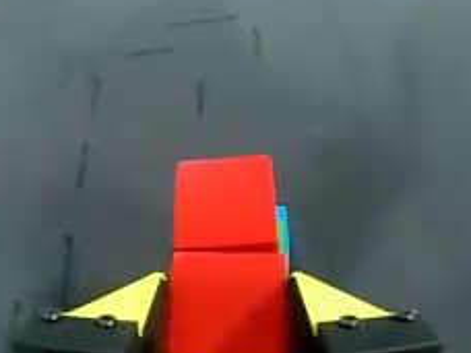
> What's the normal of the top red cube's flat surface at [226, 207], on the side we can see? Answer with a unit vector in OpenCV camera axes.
(-0.09, -0.53, -0.85)
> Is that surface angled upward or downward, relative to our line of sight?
Up
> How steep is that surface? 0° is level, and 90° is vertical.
0 deg
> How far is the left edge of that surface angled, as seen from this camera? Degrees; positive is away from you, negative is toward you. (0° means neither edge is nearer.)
7
